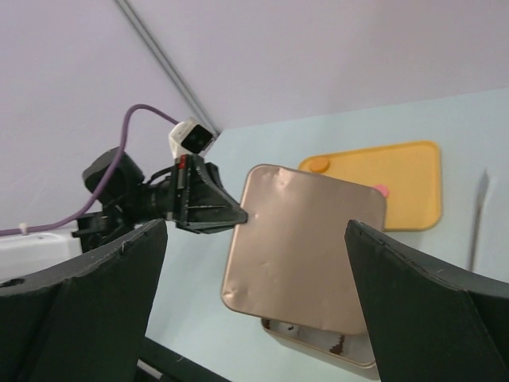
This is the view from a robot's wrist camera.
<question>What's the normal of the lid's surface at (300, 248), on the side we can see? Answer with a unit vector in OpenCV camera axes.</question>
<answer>(0.03, -0.18, -0.98)</answer>
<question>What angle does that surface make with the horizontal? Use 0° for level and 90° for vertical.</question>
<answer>46°</answer>
